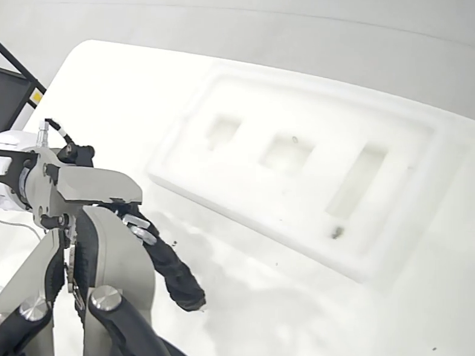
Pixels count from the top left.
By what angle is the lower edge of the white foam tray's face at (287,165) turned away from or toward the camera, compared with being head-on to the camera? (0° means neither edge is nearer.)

27° toward

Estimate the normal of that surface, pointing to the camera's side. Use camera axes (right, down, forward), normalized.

(-0.07, -0.42, -0.91)

